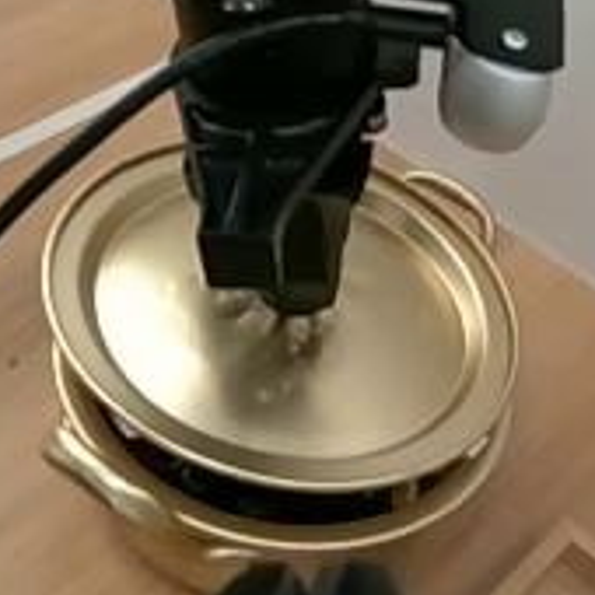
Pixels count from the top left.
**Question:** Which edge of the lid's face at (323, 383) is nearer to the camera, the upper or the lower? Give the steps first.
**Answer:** Normal (right, down, forward): x=0.22, y=-0.69, z=-0.69
Result: lower

